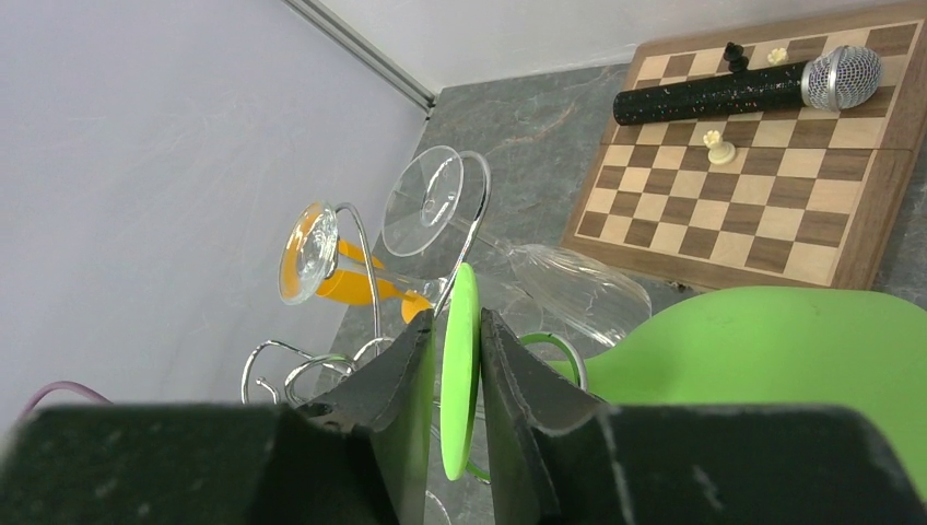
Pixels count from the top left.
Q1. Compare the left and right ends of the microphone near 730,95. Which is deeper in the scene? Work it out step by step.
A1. Ends: left 613,111; right 881,73
Axis, right to left (right, down, forward): [-0.60, -0.13, 0.79]
Result: the left end

